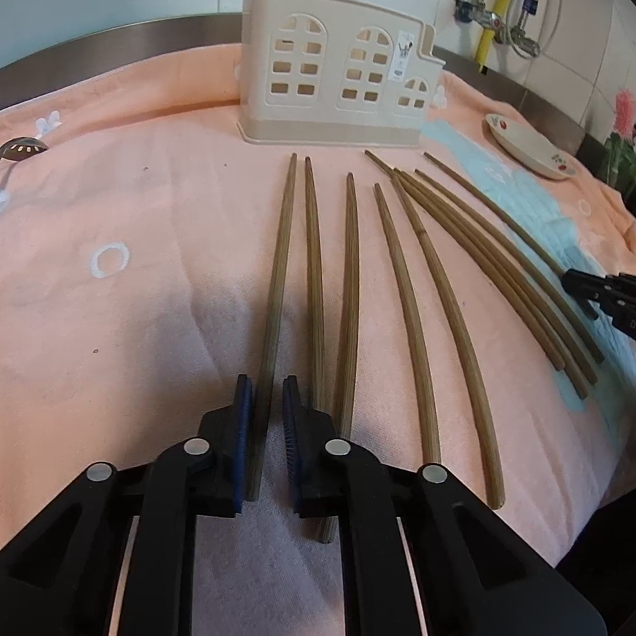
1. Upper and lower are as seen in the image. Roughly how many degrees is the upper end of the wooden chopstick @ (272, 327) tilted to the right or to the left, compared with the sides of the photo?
7° to the right
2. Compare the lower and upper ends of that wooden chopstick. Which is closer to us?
the lower end
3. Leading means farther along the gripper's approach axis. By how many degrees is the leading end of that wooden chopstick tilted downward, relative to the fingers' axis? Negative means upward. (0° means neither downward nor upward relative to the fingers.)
-40
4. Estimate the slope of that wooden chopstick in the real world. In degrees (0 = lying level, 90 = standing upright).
1°
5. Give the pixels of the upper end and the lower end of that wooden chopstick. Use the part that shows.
(293, 153) and (249, 500)
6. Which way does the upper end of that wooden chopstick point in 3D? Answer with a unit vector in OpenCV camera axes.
(0.03, -0.84, 0.54)
